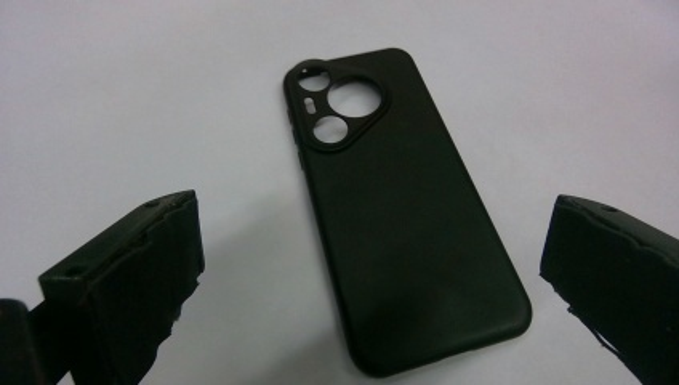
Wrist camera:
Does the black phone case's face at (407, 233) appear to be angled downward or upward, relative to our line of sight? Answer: up
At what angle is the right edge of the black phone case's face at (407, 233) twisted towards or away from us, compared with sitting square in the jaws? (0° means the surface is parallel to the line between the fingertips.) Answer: towards by 1 degree
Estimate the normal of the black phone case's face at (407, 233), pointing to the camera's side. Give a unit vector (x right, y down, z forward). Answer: [-0.01, -0.44, -0.90]
